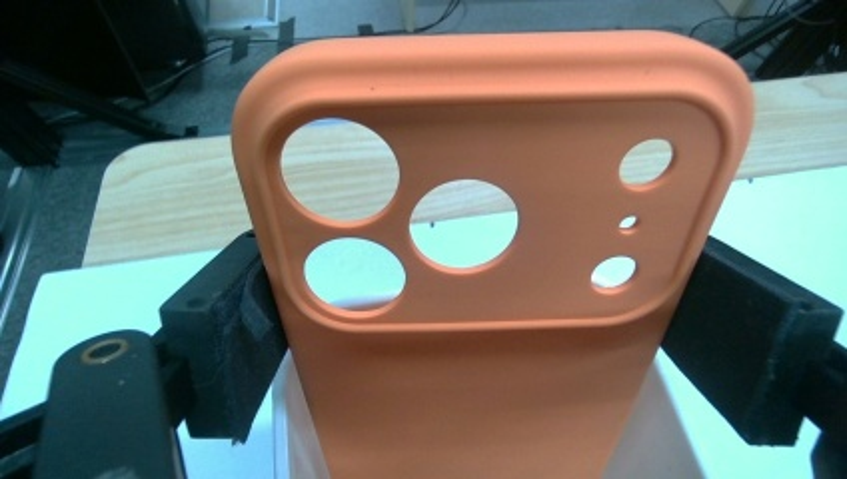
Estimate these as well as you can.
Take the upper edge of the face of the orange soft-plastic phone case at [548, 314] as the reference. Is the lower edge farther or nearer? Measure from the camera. Farther.
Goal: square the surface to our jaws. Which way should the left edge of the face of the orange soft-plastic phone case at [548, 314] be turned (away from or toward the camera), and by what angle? 0°.
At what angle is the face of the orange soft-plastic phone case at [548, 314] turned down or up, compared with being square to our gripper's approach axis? 14° down.
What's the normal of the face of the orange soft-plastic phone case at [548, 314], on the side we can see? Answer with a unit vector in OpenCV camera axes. [0.00, 0.53, -0.85]
